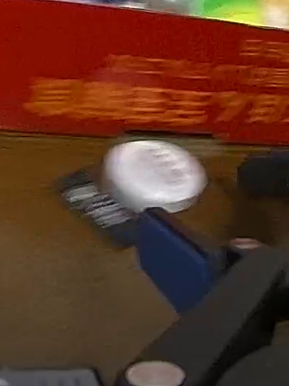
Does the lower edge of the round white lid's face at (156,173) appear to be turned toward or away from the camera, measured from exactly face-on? Toward the camera.
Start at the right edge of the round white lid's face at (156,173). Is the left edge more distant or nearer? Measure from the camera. Nearer.
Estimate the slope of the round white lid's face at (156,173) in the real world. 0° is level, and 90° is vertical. 6°.
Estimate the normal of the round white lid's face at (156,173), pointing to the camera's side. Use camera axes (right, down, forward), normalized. [0.26, -0.65, -0.71]
